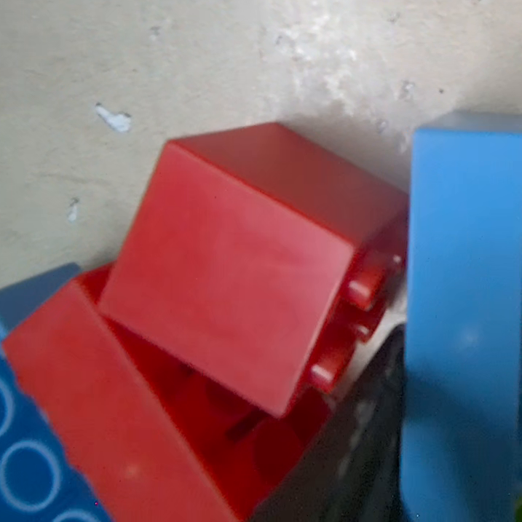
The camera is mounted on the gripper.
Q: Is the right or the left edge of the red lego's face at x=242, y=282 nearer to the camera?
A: Right.
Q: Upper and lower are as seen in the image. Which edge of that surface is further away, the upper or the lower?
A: Lower.
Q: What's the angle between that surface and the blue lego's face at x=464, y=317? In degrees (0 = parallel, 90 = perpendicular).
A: 1 deg.
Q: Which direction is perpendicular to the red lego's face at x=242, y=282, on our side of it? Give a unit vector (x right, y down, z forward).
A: x=-0.52, y=0.28, z=-0.81
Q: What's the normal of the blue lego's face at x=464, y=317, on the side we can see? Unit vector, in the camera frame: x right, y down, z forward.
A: x=-0.51, y=0.26, z=-0.82
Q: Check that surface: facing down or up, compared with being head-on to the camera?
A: Down.
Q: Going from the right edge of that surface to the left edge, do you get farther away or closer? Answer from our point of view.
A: Farther away.
